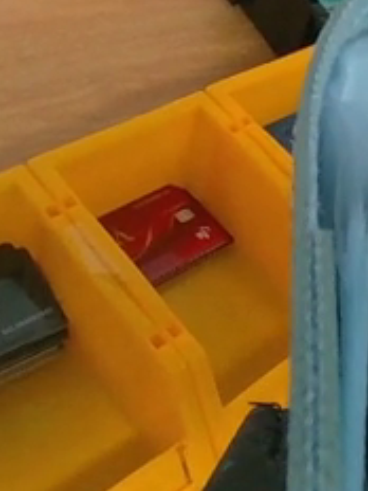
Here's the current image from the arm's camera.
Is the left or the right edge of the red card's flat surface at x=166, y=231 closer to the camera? left
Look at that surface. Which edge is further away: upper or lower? upper
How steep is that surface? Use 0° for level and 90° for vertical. 0°
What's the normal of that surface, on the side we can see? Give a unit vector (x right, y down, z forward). x=0.16, y=-0.57, z=-0.80
